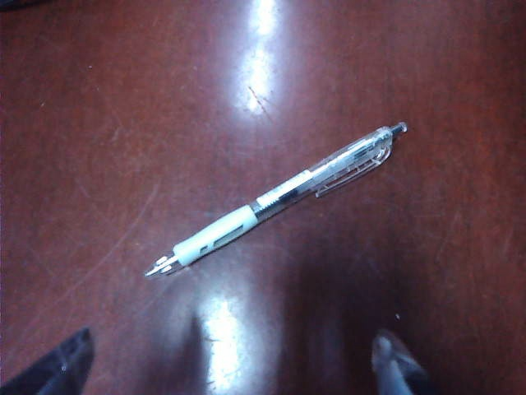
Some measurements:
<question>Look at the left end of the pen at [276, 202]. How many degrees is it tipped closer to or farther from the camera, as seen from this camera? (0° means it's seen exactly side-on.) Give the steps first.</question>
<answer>Ends: left [144, 273]; right [409, 130]
Axis, right to left (right, down, forward): (-0.87, 0.47, -0.13)
Result: 11 deg closer</answer>
